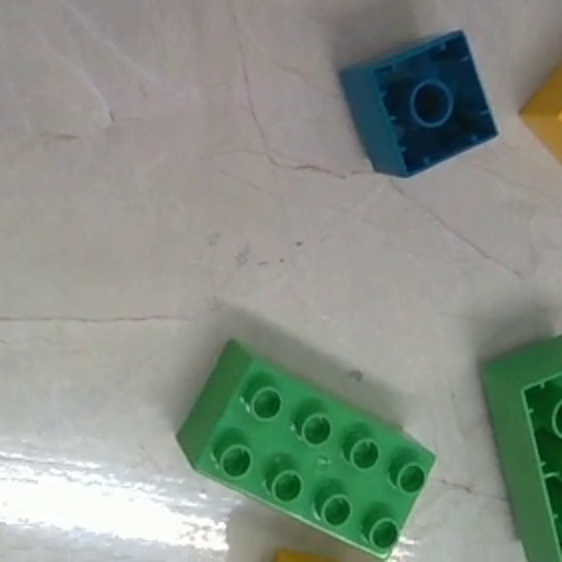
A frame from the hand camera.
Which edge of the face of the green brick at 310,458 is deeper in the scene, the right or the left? right
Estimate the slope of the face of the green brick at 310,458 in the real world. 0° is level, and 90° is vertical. 1 deg
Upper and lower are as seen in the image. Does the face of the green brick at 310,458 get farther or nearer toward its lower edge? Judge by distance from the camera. farther
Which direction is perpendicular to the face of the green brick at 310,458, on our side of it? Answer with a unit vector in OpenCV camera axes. x=0.35, y=0.19, z=-0.92
